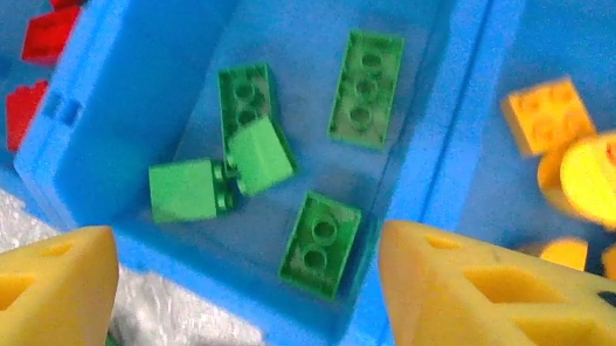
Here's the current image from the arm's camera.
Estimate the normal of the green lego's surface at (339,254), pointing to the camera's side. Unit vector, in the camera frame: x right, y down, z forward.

(-0.24, -0.09, -0.97)

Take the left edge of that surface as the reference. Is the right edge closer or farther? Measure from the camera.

closer

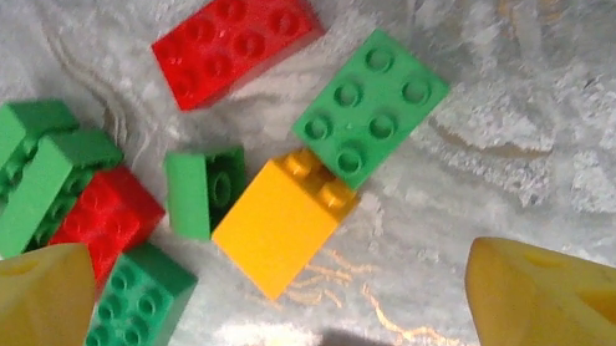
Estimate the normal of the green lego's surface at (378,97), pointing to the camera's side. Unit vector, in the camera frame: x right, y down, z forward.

(-0.34, 0.18, -0.92)

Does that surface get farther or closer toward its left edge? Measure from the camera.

farther

